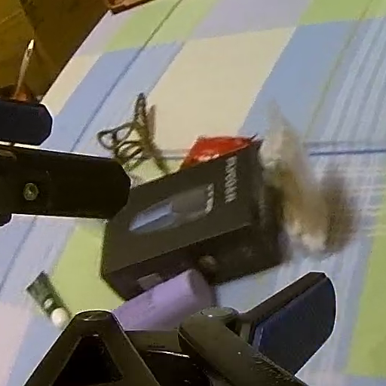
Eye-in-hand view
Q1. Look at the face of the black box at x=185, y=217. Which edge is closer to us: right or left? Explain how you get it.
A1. Normal (right, down, forward): x=-0.46, y=-0.64, z=-0.62
Result: The right edge

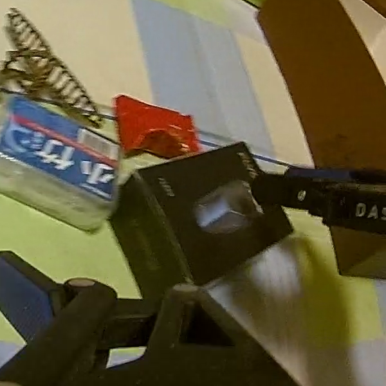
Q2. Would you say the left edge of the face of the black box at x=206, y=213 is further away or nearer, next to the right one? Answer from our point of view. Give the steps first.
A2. Normal (right, down, forward): x=0.60, y=-0.51, z=-0.62
Result: Nearer

